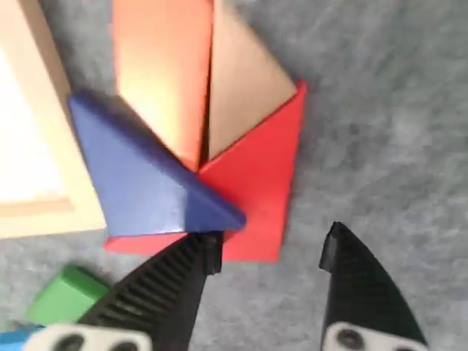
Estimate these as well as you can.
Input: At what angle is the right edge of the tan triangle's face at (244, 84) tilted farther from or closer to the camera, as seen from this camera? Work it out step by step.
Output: Normal (right, down, forward): (-0.01, 0.53, -0.85)
Result: farther from the camera by 1 deg
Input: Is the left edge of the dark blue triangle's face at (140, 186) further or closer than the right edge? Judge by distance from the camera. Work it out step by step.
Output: Normal (right, down, forward): (-0.12, 0.51, -0.85)
Result: further
